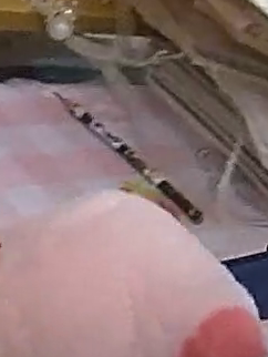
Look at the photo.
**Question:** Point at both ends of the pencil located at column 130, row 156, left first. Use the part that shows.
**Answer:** column 55, row 94 and column 202, row 222

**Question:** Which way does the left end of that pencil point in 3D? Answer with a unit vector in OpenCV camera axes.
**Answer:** x=-0.69, y=-0.58, z=0.43

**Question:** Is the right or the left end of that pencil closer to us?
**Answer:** right

